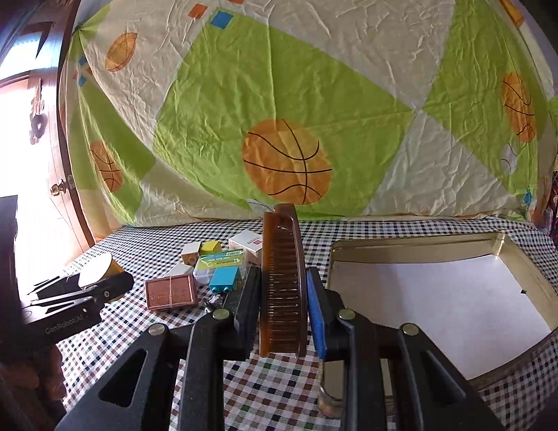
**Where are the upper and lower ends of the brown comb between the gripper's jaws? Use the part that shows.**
x=280, y=204 and x=285, y=357

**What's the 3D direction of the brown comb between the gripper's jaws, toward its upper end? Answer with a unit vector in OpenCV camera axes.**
(-0.02, -0.81, 0.59)

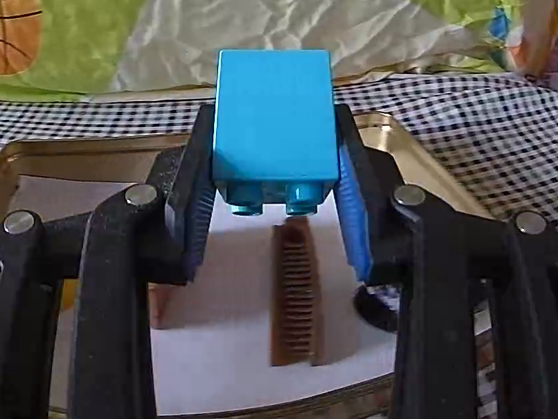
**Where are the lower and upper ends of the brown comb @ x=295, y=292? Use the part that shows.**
x=297, y=365 and x=293, y=217

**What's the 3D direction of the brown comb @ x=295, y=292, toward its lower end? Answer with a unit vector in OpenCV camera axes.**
(0.00, 0.70, -0.71)

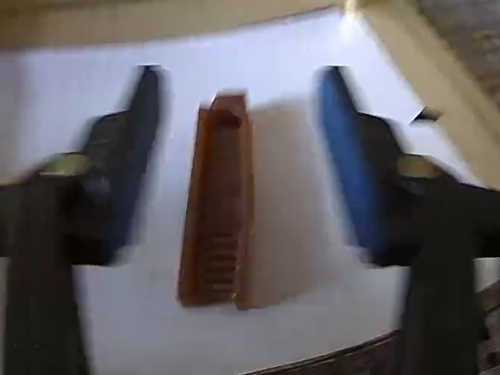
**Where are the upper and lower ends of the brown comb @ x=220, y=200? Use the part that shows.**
x=225, y=89 and x=215, y=309

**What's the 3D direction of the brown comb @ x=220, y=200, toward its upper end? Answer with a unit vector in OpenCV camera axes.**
(-0.01, -0.85, 0.53)

